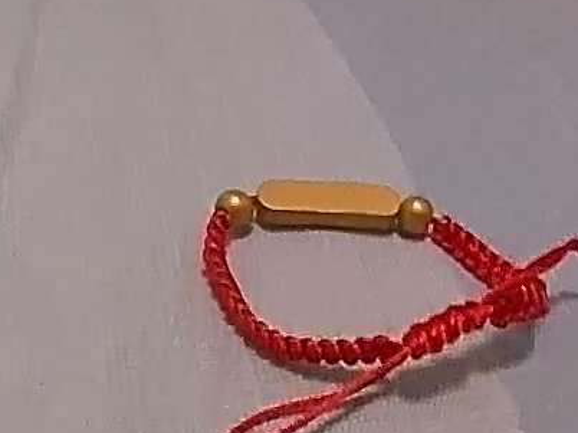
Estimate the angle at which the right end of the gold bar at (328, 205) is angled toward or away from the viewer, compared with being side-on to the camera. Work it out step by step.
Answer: Ends: right (401, 209); left (255, 203)
Axis, left to right (right, down, forward): x=1.00, y=0.02, z=0.07
Result: 7 deg away
